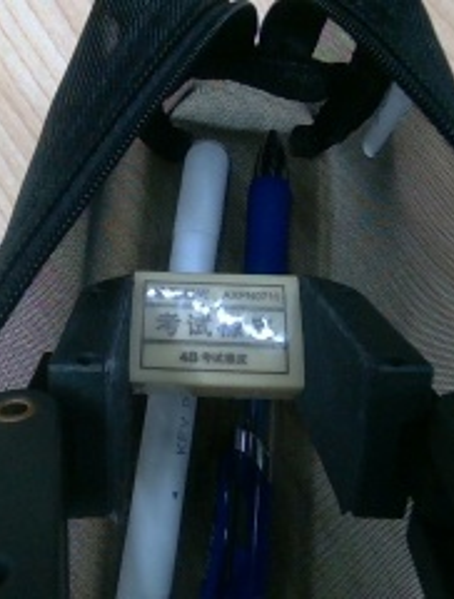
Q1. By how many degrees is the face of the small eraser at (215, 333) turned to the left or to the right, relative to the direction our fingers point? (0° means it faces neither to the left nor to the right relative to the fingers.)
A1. To the left by 1°.

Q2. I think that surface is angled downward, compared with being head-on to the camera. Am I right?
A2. No.

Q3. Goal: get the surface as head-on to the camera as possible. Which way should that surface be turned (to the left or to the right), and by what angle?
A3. Turn it to the left by 5°.

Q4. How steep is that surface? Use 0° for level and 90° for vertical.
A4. 6°.

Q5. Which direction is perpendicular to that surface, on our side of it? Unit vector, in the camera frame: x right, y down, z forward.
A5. (0.11, -0.31, -0.94)

